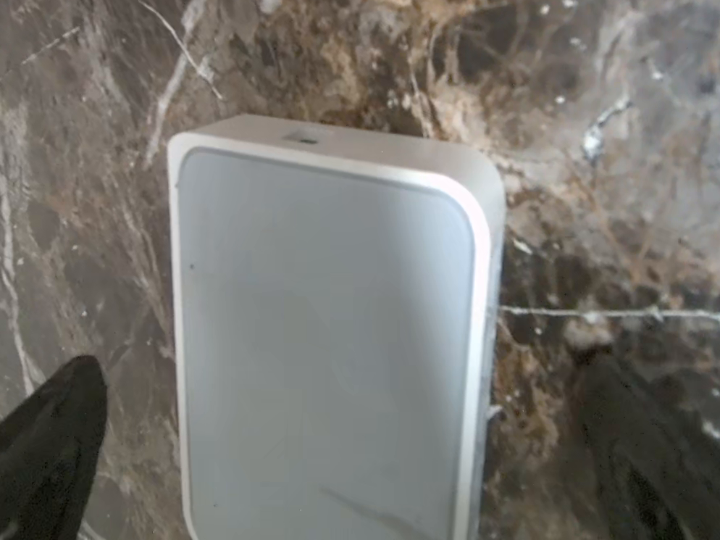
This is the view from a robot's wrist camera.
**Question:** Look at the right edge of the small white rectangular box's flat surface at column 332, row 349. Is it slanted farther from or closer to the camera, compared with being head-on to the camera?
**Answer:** Closer to the camera

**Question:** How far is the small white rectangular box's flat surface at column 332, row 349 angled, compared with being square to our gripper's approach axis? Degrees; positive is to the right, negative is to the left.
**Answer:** -26

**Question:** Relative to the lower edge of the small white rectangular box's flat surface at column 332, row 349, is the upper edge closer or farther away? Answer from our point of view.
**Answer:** Closer

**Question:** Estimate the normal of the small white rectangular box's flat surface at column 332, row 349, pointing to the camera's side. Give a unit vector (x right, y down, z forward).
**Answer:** x=-0.39, y=0.42, z=-0.82

